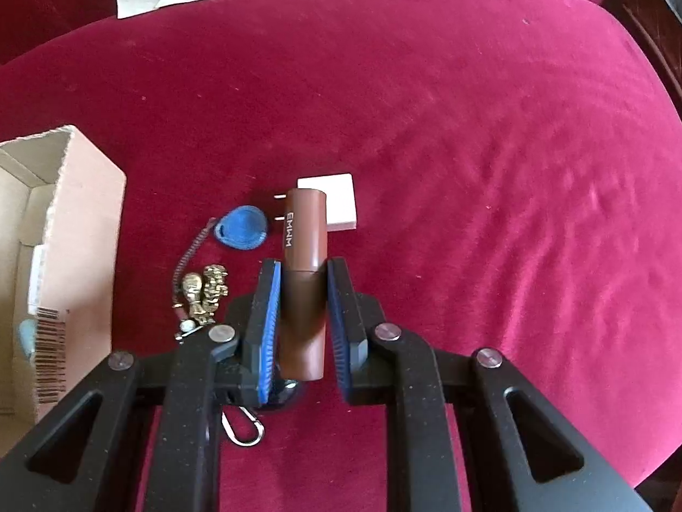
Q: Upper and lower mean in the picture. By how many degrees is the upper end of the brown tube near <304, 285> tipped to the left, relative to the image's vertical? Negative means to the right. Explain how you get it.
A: Ends: upper <309, 188>; lower <298, 380>
Result: -3
